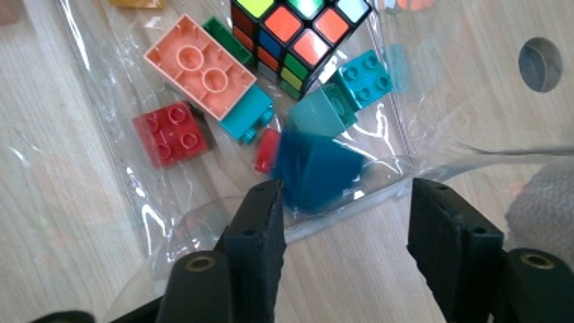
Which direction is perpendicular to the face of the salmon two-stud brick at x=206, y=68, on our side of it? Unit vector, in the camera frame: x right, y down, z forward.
[0.18, 0.05, -0.98]
